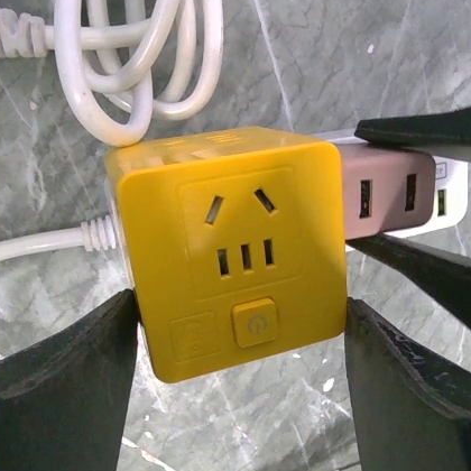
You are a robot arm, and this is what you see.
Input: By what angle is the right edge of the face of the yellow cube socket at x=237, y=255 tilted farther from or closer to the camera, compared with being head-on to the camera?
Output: 16° farther
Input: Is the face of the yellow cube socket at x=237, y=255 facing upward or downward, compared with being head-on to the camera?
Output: down
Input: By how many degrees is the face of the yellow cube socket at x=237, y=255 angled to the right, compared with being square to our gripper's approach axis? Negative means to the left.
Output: 23
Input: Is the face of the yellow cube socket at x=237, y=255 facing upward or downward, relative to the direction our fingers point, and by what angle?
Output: 35° up
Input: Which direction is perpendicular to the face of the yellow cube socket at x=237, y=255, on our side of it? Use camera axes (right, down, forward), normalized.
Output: (0.26, 0.24, -0.93)
